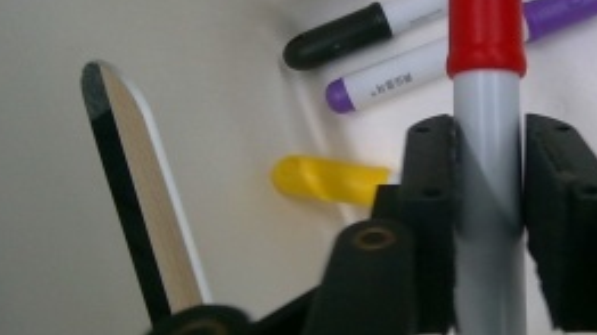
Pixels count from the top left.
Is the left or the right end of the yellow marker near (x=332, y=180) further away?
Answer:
the left end
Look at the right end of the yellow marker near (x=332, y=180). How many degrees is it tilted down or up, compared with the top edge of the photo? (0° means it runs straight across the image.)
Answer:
down by 7°
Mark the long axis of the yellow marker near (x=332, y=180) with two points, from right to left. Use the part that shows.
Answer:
(x=388, y=187) and (x=273, y=173)
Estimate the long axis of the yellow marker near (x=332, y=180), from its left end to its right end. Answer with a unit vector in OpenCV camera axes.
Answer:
[0.97, 0.14, -0.21]
